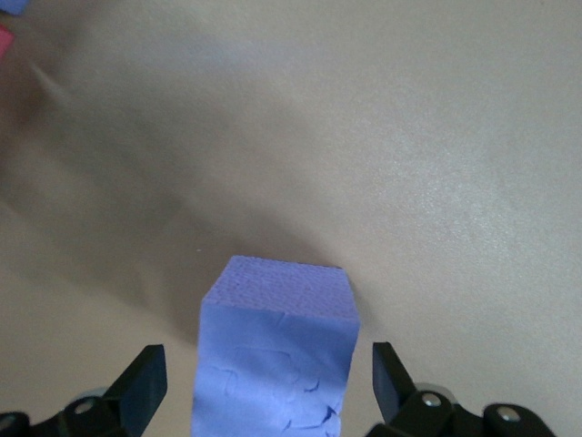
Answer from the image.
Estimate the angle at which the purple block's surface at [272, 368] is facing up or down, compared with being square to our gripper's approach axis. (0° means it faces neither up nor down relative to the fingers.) 2° down
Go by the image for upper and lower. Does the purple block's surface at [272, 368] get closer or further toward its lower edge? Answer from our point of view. further
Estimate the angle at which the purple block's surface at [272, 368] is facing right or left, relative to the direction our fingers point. 2° left
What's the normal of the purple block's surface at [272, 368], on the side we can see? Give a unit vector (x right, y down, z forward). (-0.03, 0.14, -0.99)
